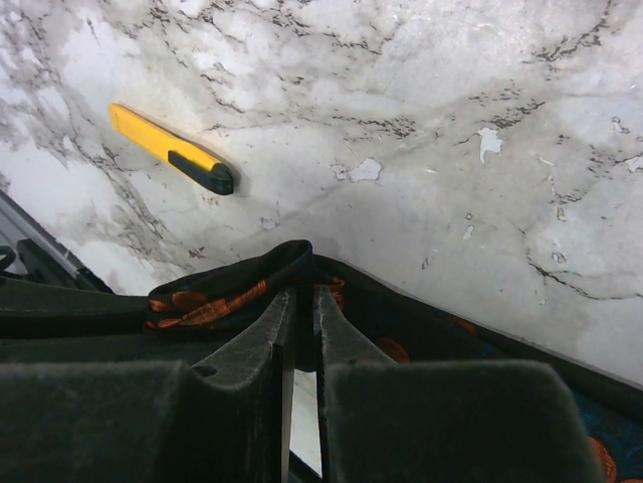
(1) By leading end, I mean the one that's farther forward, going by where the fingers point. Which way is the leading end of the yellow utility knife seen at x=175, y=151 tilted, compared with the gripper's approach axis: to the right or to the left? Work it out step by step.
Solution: Ends: left x=106, y=109; right x=235, y=188
Axis, right to left (right, down, forward): x=-0.74, y=-0.45, z=0.50
Fingers: x=0.00, y=-0.76, z=0.65
Result: to the left
